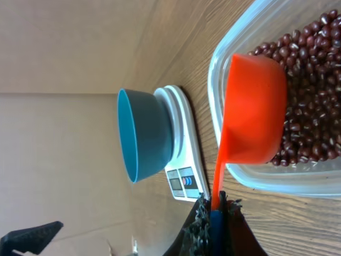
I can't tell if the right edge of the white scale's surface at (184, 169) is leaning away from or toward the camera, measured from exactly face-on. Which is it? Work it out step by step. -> Normal (right, down, forward): [-0.91, 0.21, -0.36]
Result: Toward.
